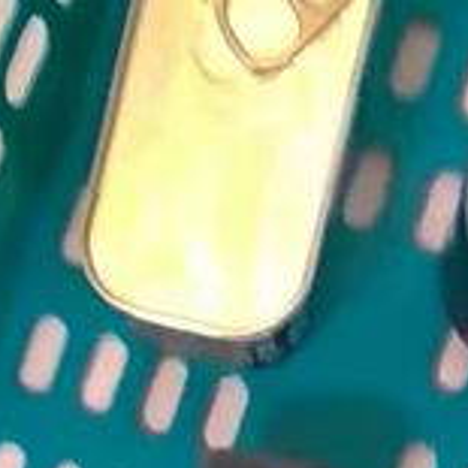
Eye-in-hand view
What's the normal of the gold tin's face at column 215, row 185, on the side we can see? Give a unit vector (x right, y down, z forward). [-0.03, -0.31, -0.95]
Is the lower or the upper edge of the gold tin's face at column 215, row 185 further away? The upper edge.
